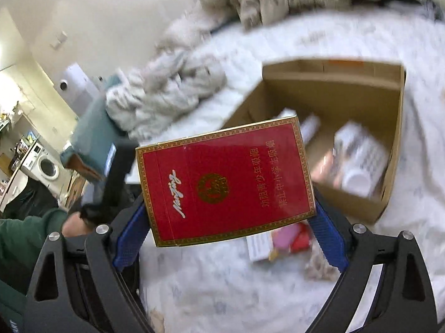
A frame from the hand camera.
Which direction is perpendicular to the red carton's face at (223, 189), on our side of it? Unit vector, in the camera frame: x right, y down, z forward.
(-0.03, -0.04, -1.00)

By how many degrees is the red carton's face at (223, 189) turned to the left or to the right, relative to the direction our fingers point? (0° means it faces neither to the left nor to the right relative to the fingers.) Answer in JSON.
{"direction": "none", "degrees": 0}

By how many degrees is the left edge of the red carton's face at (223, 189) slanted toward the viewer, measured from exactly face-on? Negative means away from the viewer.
-1

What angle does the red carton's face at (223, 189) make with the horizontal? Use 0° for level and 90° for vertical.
43°

